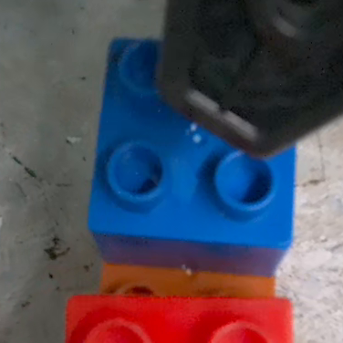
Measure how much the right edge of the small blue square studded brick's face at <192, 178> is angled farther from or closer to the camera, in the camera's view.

Closer by 2°

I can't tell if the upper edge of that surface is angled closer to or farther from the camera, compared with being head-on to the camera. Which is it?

Farther

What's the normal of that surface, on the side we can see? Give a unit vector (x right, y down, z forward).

(-0.06, -0.28, -0.96)

